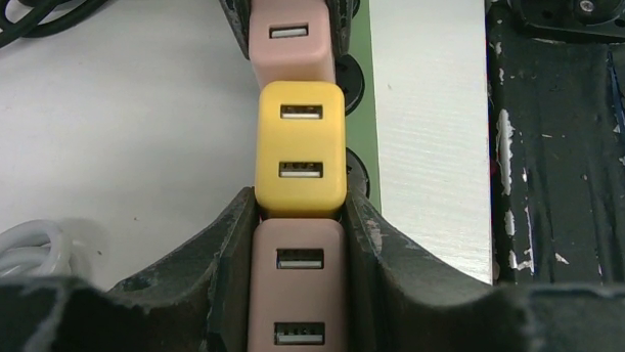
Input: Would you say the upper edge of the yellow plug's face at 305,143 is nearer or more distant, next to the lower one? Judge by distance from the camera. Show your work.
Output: Normal (right, down, forward): x=0.00, y=-0.32, z=-0.95
Result: More distant
